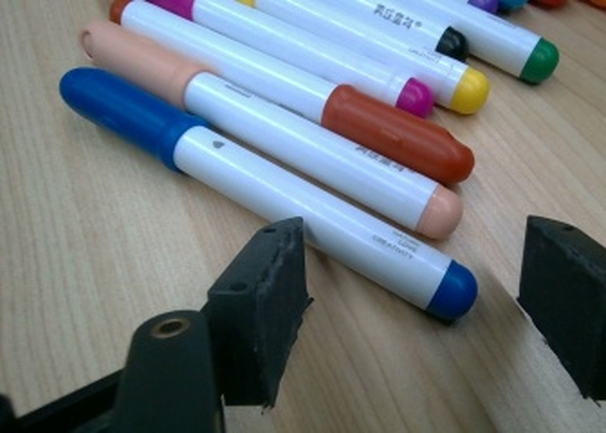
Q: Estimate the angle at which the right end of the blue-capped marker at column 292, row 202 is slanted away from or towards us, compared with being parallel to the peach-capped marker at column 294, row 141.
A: Away from us by 1 degree.
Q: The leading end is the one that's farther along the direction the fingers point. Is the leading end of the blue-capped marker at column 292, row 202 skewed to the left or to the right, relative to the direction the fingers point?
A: To the left.
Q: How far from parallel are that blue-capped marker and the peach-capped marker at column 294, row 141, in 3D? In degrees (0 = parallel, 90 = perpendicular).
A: 1 degree.
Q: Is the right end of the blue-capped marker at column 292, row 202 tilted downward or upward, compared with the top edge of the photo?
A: Downward.
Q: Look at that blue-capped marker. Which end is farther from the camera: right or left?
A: The left end.
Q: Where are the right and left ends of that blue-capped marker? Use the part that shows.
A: column 473, row 303 and column 64, row 74
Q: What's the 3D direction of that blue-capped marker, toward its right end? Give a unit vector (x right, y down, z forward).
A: [0.83, 0.47, -0.29]
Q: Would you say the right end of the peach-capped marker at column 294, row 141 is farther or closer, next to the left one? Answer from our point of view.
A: Closer.
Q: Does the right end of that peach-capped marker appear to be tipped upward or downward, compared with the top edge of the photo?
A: Downward.
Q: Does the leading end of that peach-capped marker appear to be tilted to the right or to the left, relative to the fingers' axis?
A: To the left.
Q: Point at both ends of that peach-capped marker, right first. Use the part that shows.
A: column 456, row 225 and column 82, row 31
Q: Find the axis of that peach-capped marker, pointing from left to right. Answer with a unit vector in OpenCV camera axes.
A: [0.83, 0.47, -0.31]
